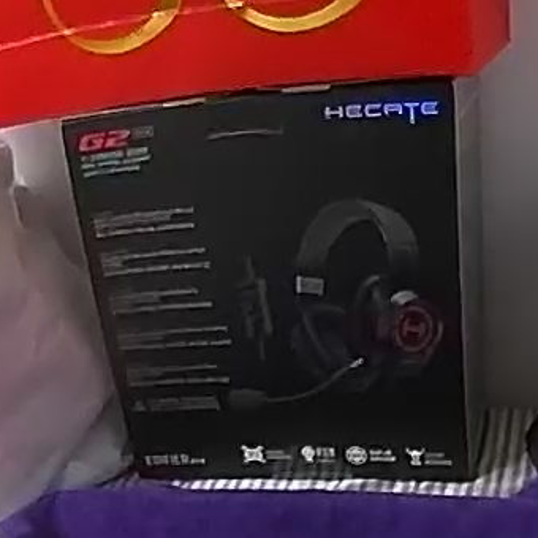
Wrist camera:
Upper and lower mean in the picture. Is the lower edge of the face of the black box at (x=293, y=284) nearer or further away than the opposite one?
further away

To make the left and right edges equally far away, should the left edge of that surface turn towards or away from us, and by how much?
turn it 17 deg towards us

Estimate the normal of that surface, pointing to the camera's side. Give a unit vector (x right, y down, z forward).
(-0.29, 0.36, -0.89)

